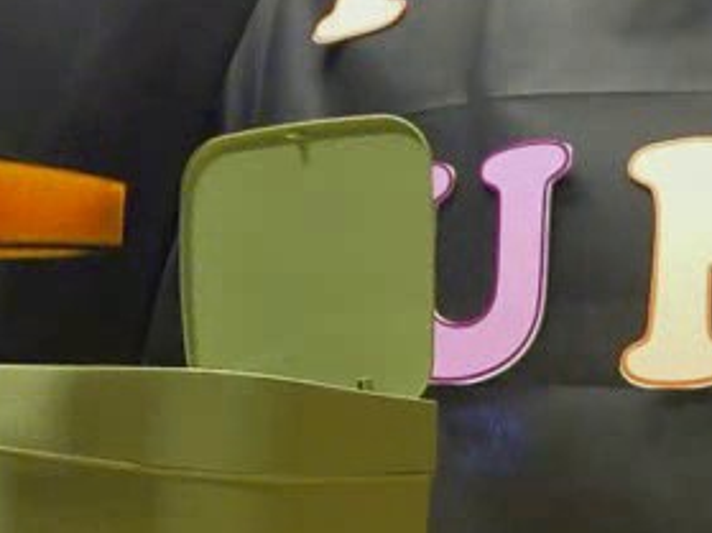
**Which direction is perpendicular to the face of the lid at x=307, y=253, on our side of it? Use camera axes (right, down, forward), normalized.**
x=-0.44, y=-0.15, z=-0.89

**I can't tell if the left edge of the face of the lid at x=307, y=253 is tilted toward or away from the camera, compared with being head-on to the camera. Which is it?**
away

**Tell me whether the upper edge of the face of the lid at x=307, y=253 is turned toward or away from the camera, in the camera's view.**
away

